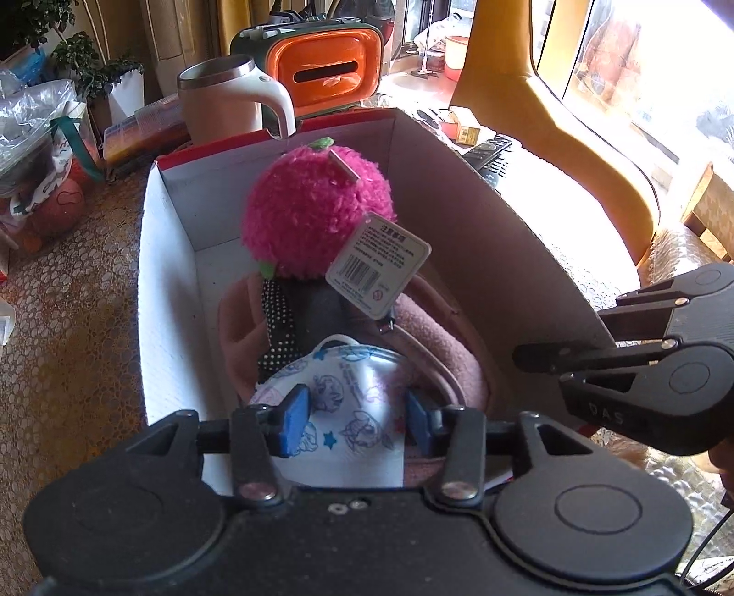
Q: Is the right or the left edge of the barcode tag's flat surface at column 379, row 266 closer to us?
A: right
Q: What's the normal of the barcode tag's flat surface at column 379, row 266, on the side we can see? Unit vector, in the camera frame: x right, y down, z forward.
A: x=-0.43, y=-0.24, z=-0.87
